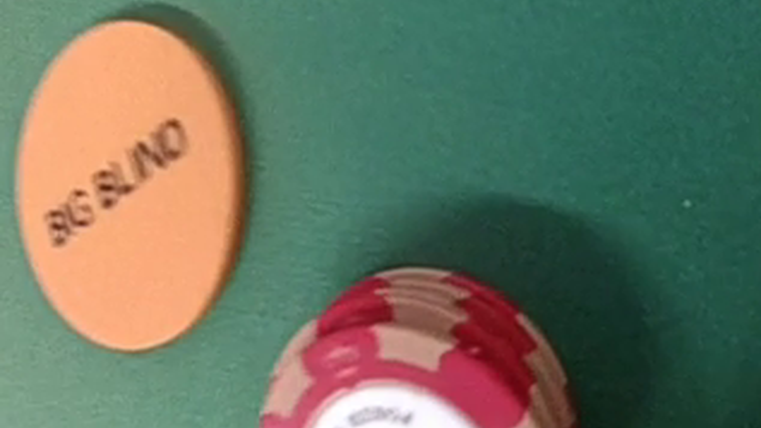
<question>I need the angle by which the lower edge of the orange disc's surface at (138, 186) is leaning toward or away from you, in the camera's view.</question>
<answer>1 deg away</answer>
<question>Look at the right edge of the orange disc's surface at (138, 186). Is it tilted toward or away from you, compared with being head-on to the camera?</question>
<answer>toward</answer>
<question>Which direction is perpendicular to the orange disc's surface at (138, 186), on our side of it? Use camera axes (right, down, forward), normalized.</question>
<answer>x=-0.46, y=0.05, z=-0.89</answer>
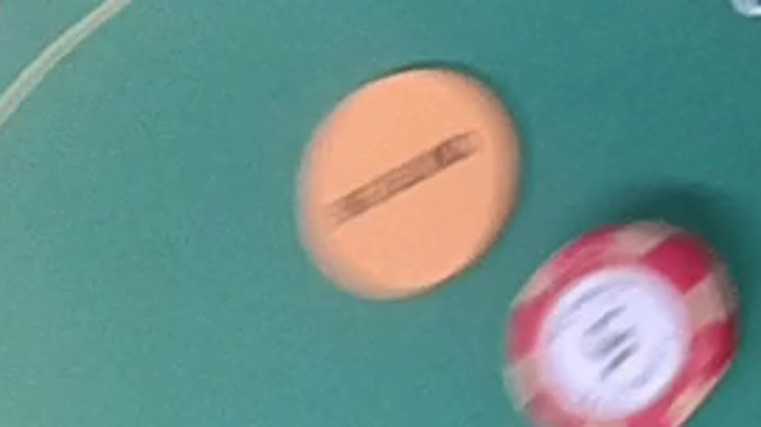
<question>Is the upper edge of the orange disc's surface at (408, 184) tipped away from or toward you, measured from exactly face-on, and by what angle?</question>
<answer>12 deg away</answer>
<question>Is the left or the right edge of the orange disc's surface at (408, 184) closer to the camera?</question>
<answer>right</answer>
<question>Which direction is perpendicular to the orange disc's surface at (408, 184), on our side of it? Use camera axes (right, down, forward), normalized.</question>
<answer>x=-0.47, y=-0.15, z=-0.87</answer>
